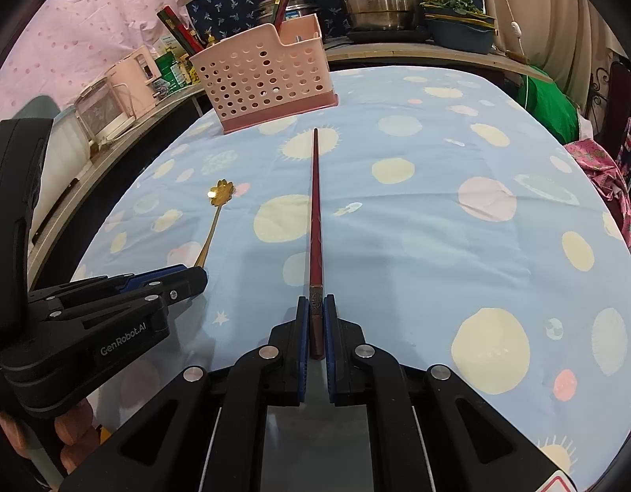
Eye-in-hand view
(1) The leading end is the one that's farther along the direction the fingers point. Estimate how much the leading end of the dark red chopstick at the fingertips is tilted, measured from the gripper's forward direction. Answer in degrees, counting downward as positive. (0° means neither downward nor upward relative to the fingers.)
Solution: -35
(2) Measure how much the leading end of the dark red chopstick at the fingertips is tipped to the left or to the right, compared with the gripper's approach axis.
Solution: 0 degrees
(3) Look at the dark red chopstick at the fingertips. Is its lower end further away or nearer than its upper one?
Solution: nearer
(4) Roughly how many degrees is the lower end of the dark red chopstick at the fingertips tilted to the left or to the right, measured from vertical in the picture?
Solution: 0 degrees
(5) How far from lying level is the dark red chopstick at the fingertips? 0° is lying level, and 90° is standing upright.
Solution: 1 degree
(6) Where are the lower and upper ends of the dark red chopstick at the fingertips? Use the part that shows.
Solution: x=316, y=359 and x=315, y=128
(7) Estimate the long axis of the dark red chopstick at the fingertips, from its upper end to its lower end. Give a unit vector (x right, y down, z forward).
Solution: x=0.00, y=0.77, z=-0.64
